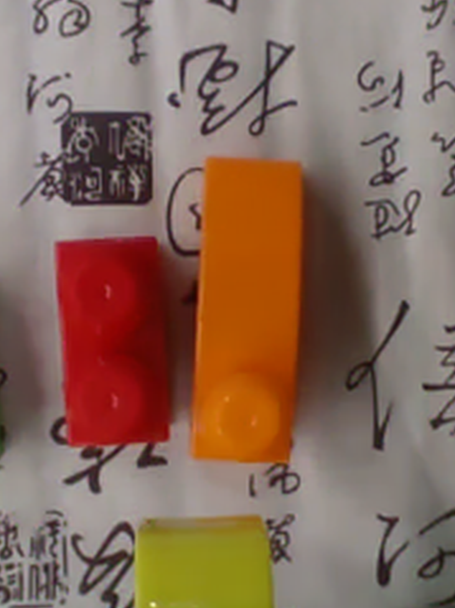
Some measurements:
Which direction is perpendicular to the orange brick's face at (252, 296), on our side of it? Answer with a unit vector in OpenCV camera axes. x=0.13, y=-0.23, z=-0.96
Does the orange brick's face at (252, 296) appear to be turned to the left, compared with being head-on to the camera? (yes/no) no
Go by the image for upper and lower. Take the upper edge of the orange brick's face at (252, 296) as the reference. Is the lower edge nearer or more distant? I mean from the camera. nearer
